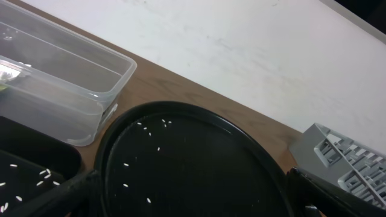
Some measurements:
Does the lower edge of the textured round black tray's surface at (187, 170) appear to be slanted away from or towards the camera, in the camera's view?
Towards.
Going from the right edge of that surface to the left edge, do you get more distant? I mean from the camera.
No.
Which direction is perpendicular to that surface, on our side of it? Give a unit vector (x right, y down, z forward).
[0.44, -0.75, -0.50]
